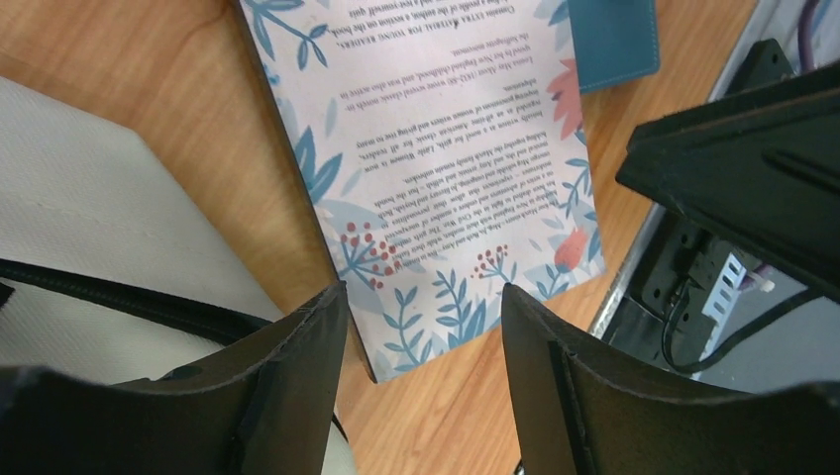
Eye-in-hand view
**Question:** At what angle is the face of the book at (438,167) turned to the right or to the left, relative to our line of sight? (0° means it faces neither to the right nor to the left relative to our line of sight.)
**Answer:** 25 deg to the right

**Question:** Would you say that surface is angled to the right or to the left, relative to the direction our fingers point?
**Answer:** To the right

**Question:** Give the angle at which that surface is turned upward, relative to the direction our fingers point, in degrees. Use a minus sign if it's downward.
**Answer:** 40

